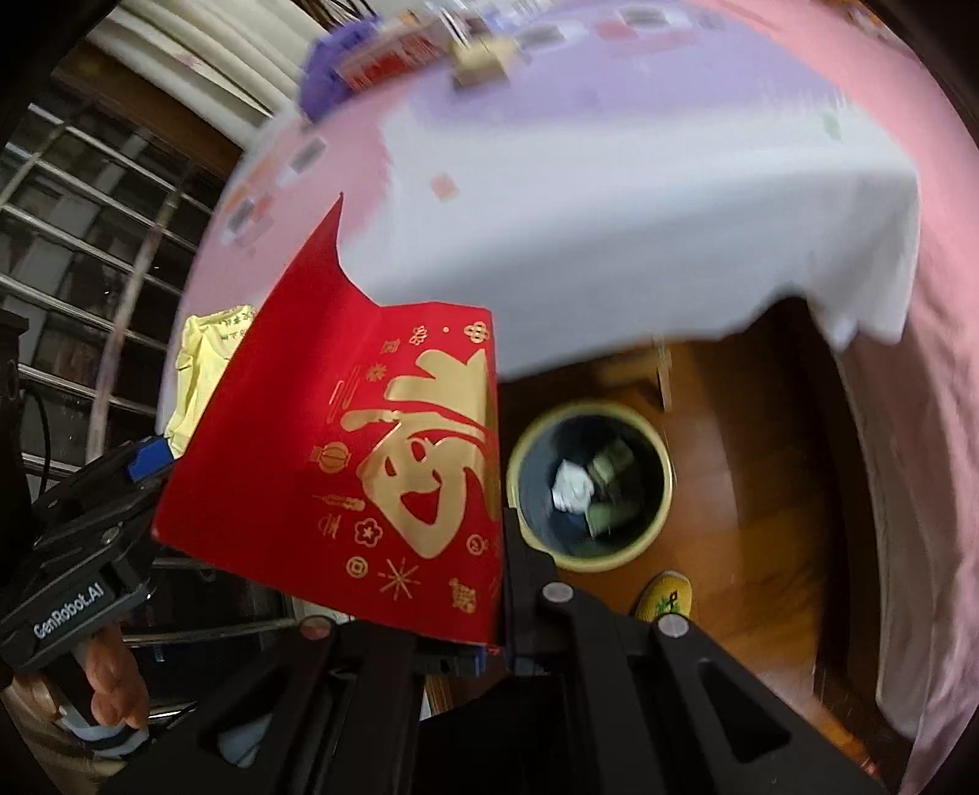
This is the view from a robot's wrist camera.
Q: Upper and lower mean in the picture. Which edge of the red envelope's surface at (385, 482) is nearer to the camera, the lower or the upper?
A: the lower edge
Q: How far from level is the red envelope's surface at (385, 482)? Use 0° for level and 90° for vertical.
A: 35°
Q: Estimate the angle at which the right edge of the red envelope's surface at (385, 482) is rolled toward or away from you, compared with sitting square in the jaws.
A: away from me by 3°
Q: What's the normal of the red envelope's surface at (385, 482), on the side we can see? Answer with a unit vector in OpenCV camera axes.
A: (0.05, -0.65, -0.76)
